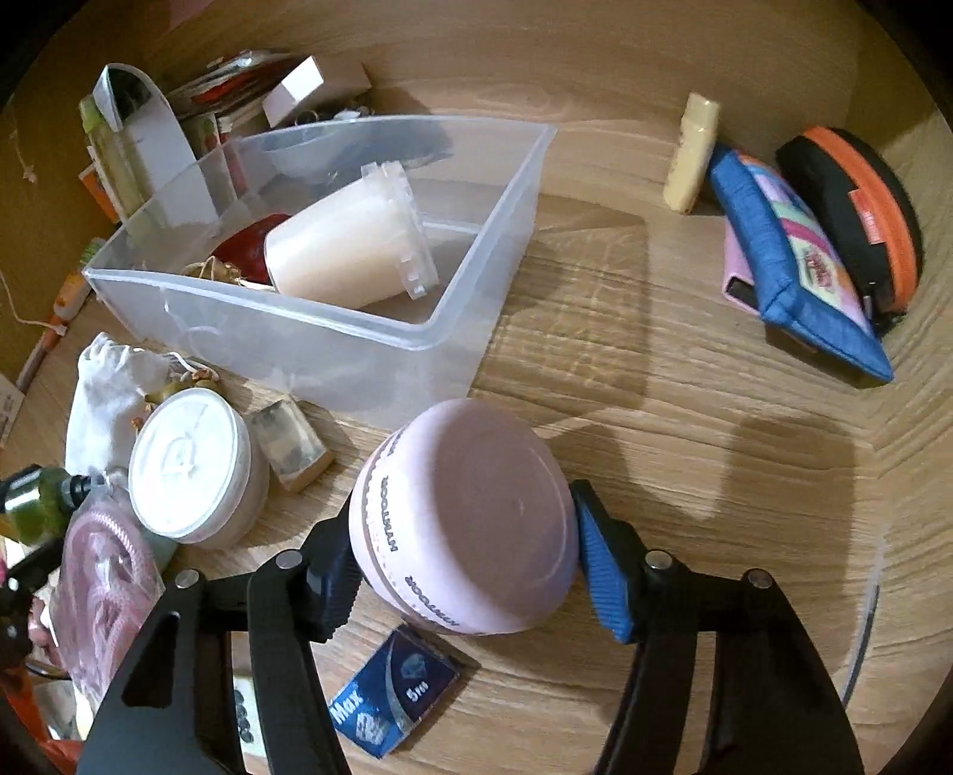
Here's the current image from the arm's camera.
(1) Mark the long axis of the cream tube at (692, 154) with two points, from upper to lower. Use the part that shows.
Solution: (708, 98) and (673, 211)
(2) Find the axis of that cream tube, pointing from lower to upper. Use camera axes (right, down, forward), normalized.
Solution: x=-0.04, y=-0.49, z=-0.87
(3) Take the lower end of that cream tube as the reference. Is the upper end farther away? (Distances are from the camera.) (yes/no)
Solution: No.
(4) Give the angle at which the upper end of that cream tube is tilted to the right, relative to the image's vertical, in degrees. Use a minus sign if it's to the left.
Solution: 17
